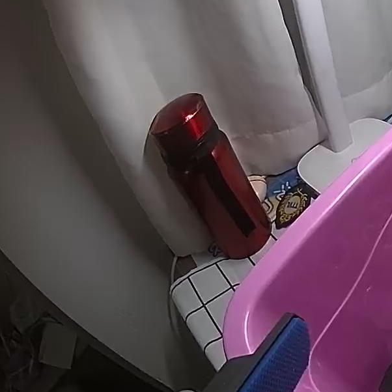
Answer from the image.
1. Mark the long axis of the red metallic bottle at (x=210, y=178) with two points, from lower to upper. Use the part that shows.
(x=257, y=252) and (x=170, y=101)
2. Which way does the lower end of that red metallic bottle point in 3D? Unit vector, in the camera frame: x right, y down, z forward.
(0.50, 0.72, 0.47)
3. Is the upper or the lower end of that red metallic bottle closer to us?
Upper
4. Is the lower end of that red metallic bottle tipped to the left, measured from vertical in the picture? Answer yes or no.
No
